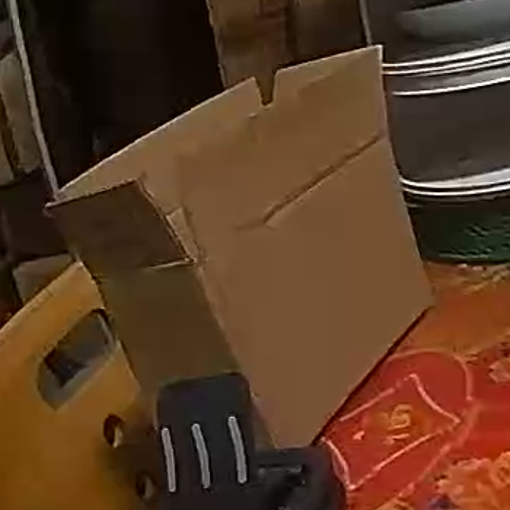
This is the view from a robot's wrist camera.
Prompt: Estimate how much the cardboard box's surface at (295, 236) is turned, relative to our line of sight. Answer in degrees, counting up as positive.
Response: 4

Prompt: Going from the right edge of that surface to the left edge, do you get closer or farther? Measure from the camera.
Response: closer

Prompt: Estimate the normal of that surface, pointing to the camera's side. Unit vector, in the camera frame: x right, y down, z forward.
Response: (0.71, -0.04, -0.70)

